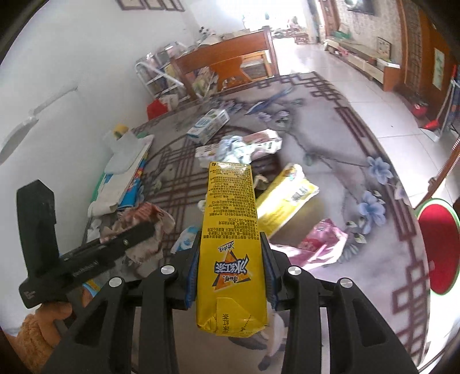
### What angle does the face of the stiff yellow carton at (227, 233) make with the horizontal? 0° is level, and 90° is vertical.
23°

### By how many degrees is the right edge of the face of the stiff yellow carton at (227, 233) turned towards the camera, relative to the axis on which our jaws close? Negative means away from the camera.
-1

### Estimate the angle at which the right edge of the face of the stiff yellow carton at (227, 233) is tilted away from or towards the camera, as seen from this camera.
away by 1°

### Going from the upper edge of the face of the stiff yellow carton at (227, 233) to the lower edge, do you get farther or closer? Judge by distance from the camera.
closer

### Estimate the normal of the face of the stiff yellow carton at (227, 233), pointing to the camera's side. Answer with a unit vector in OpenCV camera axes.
(0.02, -0.71, -0.70)

